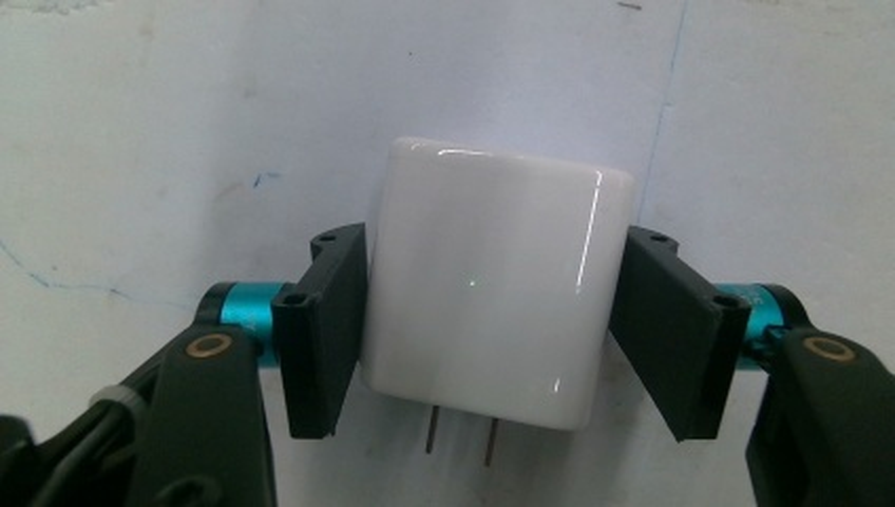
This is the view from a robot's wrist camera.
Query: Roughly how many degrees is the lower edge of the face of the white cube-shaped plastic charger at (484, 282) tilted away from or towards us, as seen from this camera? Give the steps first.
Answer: Normal (right, down, forward): (-0.10, 0.05, -0.99)
Result: away by 6°
